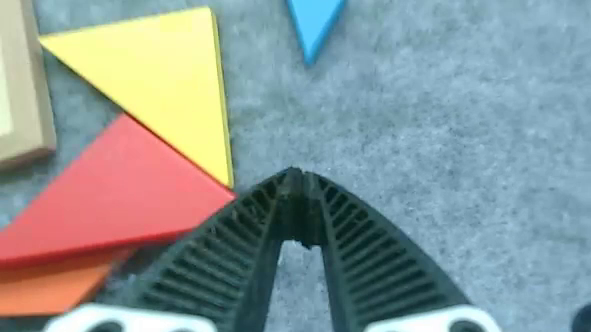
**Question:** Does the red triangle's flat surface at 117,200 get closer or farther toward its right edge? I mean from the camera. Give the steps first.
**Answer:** Normal (right, down, forward): x=-0.14, y=-0.29, z=-0.95
Result: Closer

